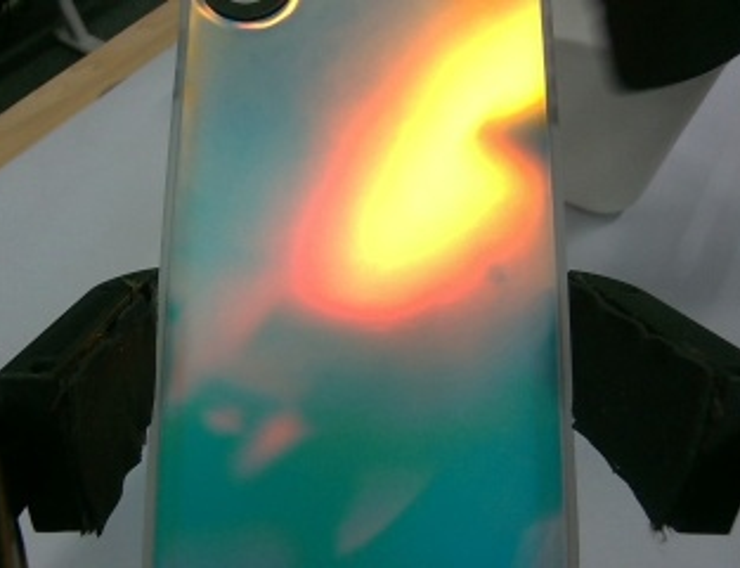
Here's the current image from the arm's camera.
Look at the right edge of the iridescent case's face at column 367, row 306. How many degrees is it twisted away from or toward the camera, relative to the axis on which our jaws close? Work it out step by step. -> Normal (right, down, forward): x=0.12, y=-0.09, z=-0.99
Line between the fingertips: x=0.99, y=0.00, z=0.11
Result: 0 degrees
